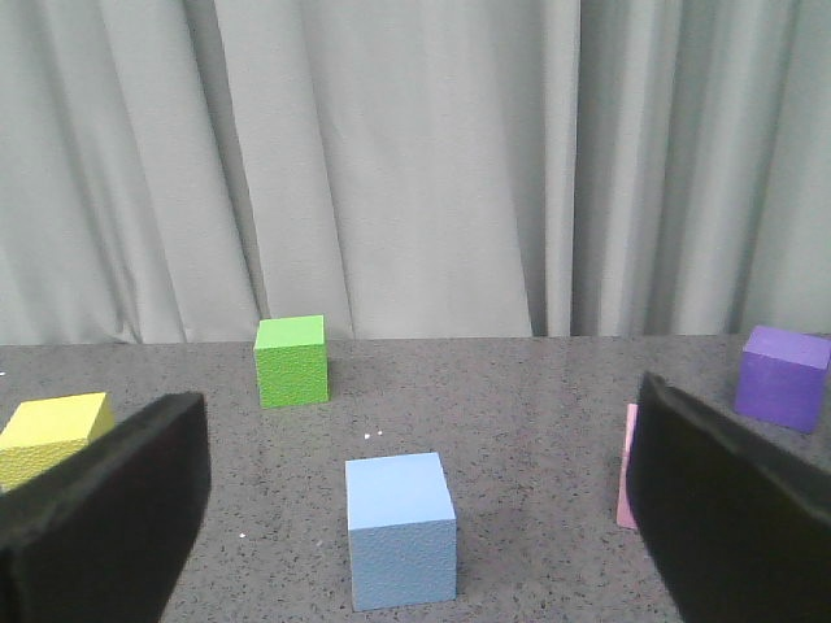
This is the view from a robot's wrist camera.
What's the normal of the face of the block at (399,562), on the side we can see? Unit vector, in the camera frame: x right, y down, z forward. (0.12, 0.41, -0.90)
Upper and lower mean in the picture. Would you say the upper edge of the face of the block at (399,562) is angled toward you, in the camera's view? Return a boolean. true
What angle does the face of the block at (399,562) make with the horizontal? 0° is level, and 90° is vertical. 89 degrees
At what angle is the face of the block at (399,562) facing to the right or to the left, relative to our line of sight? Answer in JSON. {"direction": "right", "degrees": 9}
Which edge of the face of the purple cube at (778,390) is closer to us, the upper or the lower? upper
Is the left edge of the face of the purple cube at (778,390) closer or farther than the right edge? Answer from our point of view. farther
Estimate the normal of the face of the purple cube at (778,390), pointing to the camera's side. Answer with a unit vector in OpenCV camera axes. (-0.60, 0.35, -0.72)
